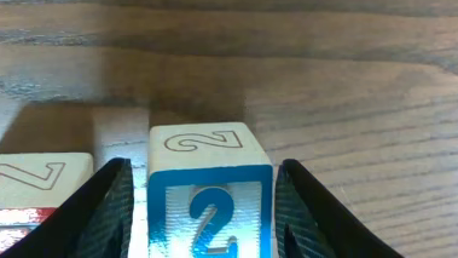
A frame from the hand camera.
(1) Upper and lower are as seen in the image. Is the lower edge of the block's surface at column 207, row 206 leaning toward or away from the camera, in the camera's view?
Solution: away
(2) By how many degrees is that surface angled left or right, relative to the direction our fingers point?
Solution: 6° right
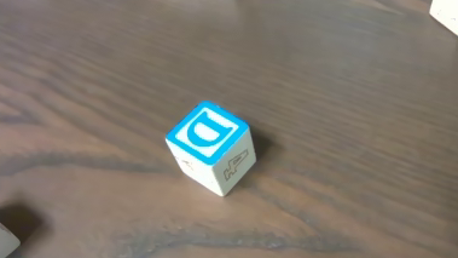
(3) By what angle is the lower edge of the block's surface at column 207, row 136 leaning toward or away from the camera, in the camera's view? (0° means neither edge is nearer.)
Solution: 37° toward
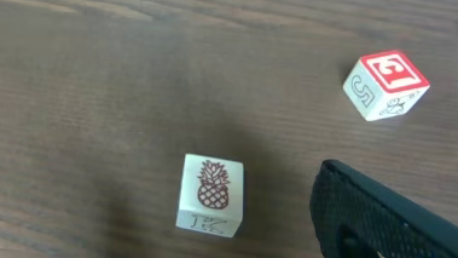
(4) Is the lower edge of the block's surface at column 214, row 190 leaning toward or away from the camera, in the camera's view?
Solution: toward
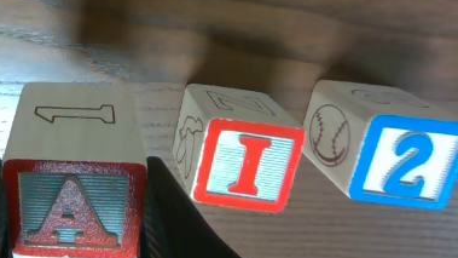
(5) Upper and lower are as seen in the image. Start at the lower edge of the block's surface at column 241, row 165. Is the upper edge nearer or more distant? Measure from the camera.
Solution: nearer
